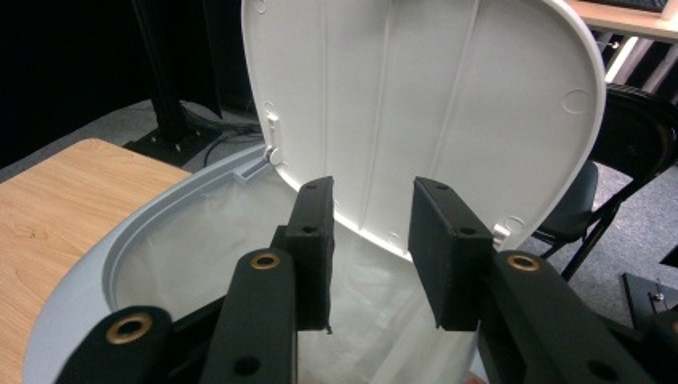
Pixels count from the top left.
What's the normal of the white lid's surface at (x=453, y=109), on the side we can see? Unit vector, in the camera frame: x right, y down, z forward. (-0.61, 0.54, -0.57)
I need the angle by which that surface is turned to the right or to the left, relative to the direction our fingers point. To the left by 41 degrees
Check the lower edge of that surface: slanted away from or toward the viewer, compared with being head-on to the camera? Away from the viewer
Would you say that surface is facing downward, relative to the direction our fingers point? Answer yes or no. Yes
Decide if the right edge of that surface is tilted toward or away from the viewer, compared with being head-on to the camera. Toward the viewer
